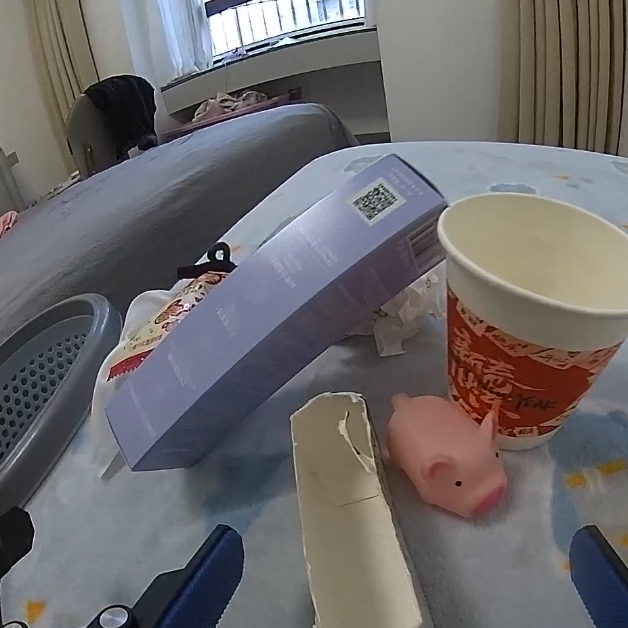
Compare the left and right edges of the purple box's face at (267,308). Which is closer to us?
right

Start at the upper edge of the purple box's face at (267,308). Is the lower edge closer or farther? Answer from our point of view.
closer

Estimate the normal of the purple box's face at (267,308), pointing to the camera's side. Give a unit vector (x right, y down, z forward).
[-0.36, -0.30, -0.88]

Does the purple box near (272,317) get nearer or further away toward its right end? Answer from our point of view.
nearer

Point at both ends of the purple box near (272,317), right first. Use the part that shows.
(434,186) and (131,469)

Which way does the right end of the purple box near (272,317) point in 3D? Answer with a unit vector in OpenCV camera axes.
[0.74, -0.66, -0.11]

